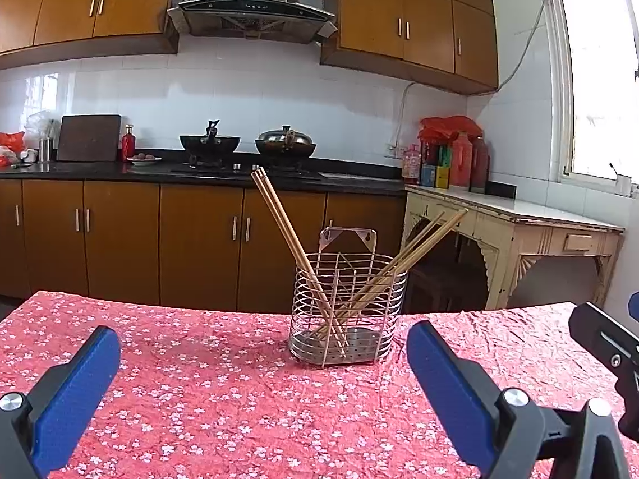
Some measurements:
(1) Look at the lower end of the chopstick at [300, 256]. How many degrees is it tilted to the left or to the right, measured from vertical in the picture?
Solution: 26° right.
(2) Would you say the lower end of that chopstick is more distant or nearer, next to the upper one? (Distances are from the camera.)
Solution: More distant.
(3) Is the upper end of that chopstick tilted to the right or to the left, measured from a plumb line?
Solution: Left.
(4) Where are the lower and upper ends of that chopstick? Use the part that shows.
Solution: [343, 345] and [255, 167]
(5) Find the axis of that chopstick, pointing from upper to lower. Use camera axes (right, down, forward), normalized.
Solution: (0.43, 0.89, 0.17)
